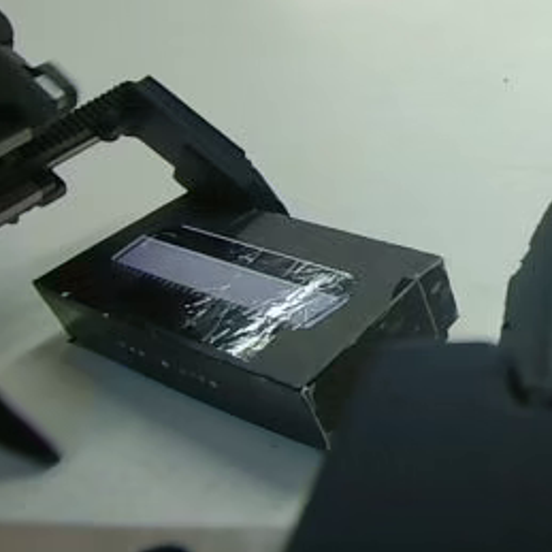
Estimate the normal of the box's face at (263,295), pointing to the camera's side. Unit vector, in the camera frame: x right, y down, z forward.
(-0.33, -0.72, -0.61)
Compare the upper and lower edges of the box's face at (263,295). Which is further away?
The upper edge
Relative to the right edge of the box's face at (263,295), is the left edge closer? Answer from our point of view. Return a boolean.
False
